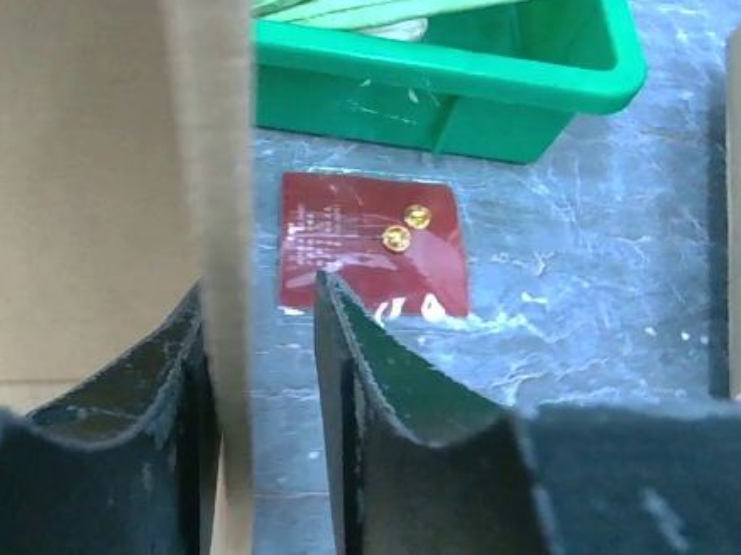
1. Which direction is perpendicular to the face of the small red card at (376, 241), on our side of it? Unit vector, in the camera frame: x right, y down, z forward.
(0.20, -0.43, -0.88)
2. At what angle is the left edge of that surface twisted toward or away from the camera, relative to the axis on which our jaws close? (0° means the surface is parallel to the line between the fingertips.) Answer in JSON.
{"direction": "toward", "degrees": 5}
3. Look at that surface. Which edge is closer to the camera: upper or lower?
lower
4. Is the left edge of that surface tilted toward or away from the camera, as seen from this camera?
toward
